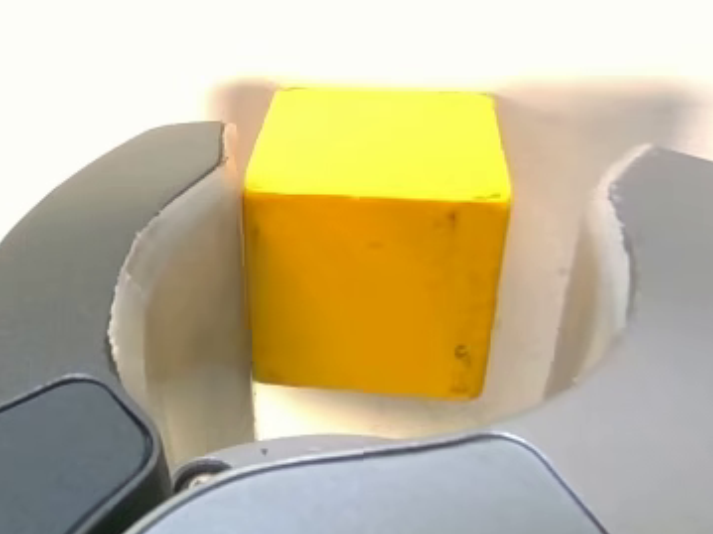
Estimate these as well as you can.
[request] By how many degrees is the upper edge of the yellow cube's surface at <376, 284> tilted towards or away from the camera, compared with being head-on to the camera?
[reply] towards the camera by 30 deg
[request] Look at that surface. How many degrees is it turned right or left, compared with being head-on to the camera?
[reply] 0 deg
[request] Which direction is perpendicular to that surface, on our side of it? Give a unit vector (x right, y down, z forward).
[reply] (-0.03, 0.49, -0.87)
